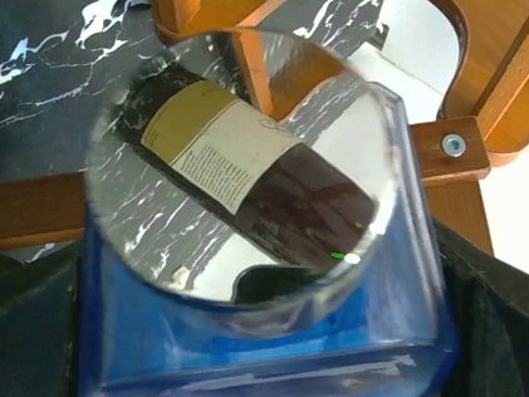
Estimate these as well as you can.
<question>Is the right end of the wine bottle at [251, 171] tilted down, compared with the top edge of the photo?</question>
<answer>Yes.</answer>
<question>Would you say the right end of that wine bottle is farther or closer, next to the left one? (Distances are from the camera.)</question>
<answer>Closer.</answer>
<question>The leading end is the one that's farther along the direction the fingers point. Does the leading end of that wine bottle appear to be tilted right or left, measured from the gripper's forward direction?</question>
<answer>Left.</answer>
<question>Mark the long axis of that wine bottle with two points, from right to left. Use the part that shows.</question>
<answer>[361, 257] and [138, 82]</answer>
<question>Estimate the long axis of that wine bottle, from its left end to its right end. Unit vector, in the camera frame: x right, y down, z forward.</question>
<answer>[0.73, 0.59, -0.34]</answer>
